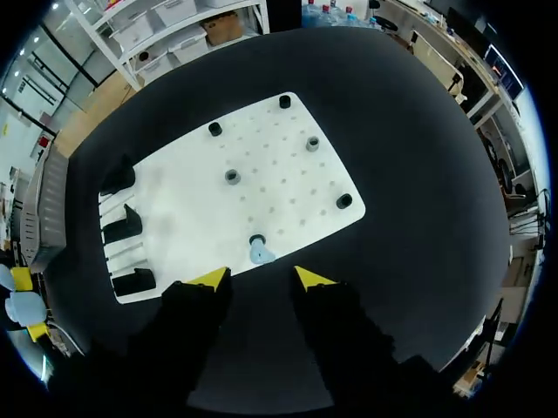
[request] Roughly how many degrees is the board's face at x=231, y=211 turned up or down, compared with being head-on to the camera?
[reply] 11 deg up
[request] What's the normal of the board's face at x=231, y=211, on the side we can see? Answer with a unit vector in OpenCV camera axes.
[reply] (-0.02, -0.19, -0.98)
